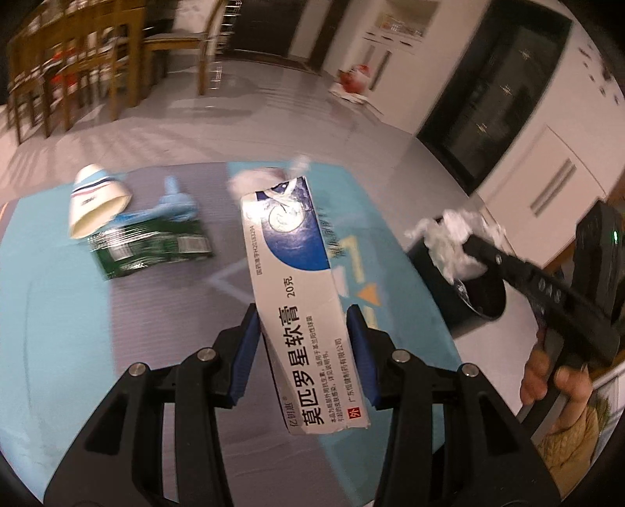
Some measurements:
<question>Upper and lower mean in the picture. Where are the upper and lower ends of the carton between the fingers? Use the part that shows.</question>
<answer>(267, 165) and (333, 437)</answer>
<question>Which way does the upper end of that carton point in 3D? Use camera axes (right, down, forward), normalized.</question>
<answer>x=-0.25, y=-0.91, z=0.33</answer>
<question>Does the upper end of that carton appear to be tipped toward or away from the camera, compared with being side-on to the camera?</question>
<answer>Away from the camera.</answer>
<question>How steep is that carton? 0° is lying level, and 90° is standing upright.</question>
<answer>11°.</answer>
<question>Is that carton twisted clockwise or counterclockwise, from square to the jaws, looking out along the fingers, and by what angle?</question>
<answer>Counterclockwise by 17°.</answer>
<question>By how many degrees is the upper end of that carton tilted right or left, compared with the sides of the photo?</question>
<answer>Left by 14°.</answer>
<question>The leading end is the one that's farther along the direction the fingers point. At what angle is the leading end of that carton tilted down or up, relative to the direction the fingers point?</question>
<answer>Up by 54°.</answer>
